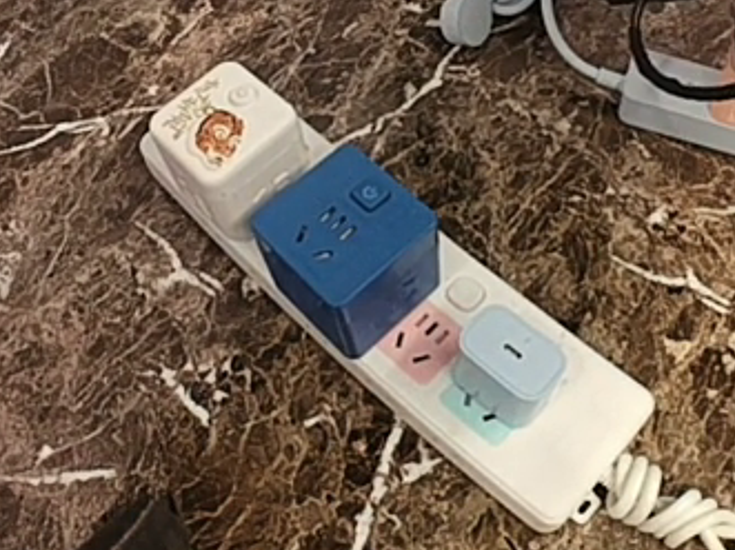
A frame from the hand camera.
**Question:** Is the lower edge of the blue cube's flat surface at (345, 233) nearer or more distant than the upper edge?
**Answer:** nearer

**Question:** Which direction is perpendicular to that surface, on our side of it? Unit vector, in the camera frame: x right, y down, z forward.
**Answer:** x=-0.12, y=-0.45, z=-0.89

